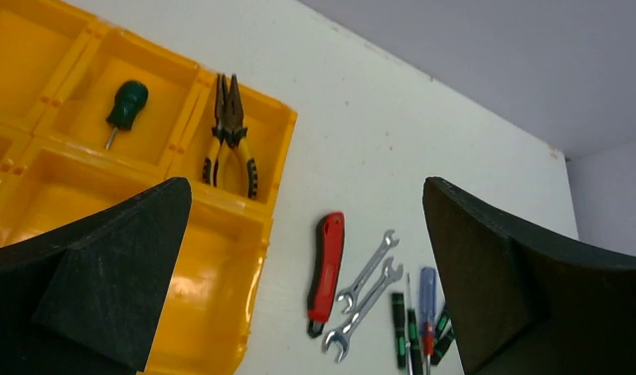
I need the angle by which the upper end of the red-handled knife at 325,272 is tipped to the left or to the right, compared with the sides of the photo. 10 degrees to the right.
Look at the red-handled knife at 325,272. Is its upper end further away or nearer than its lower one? Further away.
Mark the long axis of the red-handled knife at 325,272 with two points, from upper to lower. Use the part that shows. 335,211 and 314,338
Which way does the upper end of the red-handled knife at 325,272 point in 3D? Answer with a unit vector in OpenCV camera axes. (0.18, -0.92, 0.34)
